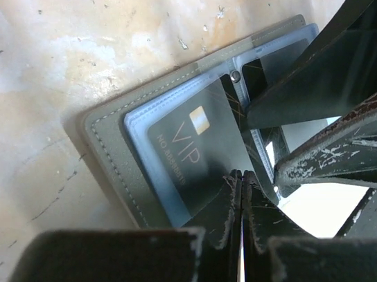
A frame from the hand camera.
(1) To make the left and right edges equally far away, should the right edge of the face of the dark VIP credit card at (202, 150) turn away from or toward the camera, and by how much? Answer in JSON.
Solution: {"turn": "toward", "degrees": 37}
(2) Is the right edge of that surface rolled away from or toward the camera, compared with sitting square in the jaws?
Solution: Away
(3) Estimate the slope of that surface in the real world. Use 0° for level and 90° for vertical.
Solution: 0 degrees
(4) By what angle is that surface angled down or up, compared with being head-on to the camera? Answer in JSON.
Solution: {"direction": "down", "degrees": 3}
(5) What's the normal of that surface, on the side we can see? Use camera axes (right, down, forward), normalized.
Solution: (0.57, 0.02, -0.82)
